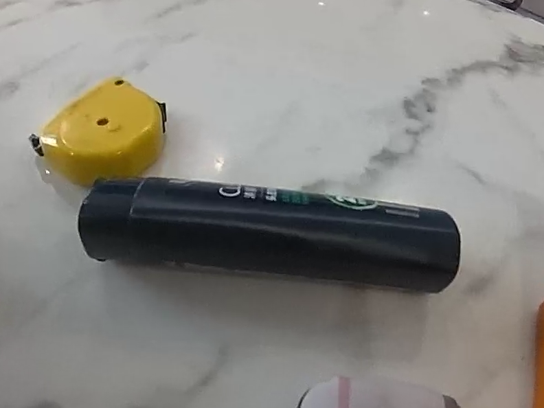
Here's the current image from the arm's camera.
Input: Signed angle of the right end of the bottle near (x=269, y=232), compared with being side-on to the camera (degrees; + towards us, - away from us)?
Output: -3
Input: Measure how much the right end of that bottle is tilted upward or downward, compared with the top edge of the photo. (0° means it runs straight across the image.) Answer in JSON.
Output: {"direction": "down", "degrees": 5}
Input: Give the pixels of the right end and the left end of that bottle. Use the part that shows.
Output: (x=460, y=254) and (x=78, y=220)
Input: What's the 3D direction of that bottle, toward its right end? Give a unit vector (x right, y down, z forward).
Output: (0.99, 0.10, 0.04)
